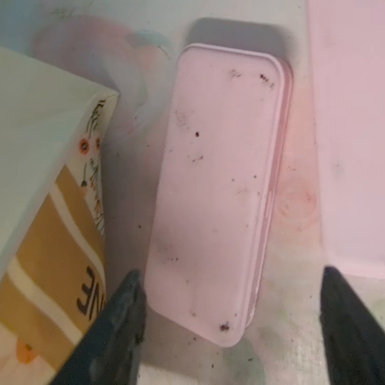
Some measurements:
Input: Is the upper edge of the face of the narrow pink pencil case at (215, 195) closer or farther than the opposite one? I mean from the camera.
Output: closer
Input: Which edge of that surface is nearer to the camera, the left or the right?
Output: right
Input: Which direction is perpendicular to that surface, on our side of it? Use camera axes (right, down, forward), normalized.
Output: [-0.44, 0.22, -0.87]
